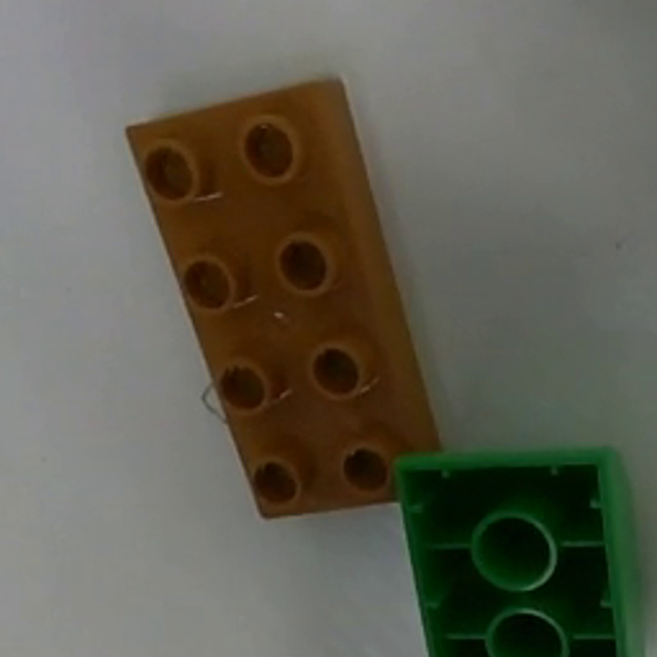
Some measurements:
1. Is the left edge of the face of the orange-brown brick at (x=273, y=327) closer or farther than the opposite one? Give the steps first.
Normal (right, down, forward): (-0.38, 0.23, -0.89)
Result: farther
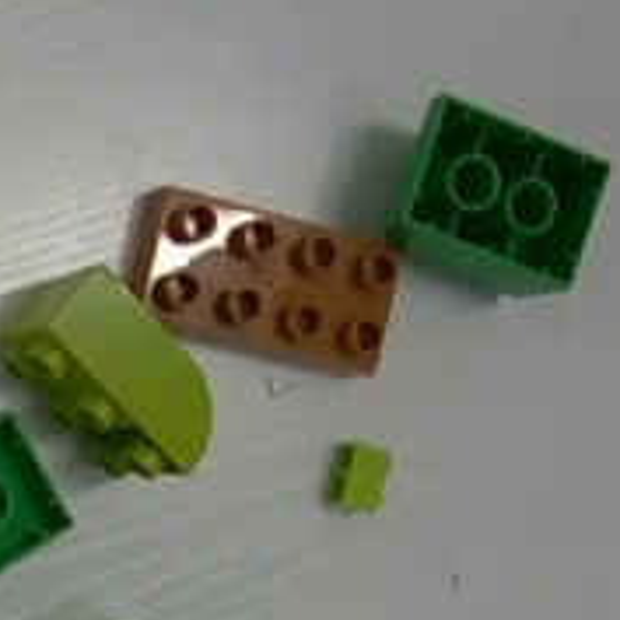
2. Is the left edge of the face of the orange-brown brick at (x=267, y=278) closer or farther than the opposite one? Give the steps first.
Normal (right, down, forward): (0.52, -0.09, -0.85)
Result: closer
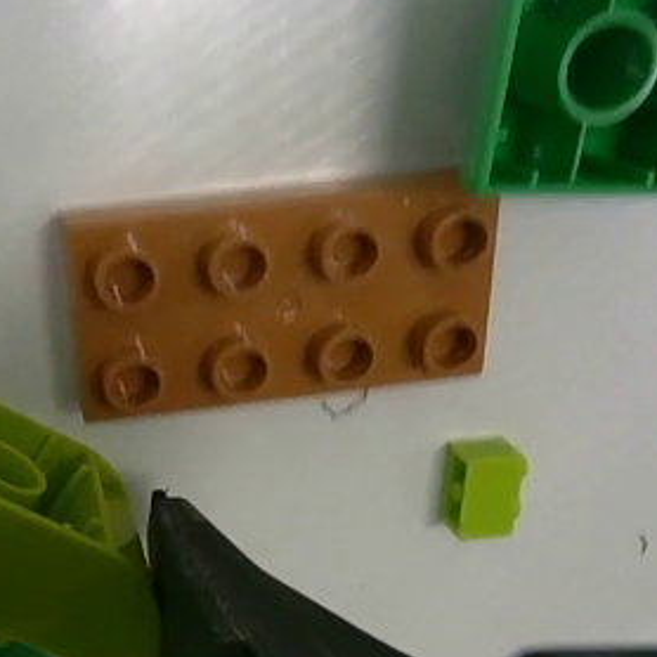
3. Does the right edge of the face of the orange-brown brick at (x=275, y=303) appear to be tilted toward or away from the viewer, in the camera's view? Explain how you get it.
Normal (right, down, forward): (0.33, 0.31, -0.89)
Result: away from the viewer
